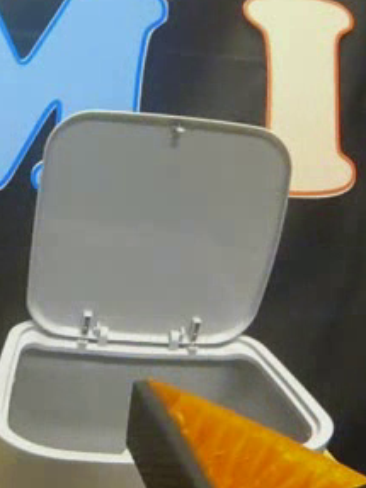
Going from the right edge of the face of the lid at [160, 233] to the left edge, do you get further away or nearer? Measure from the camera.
nearer
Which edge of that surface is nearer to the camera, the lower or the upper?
upper
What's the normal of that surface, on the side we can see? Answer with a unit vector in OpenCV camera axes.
[0.25, 0.34, -0.91]
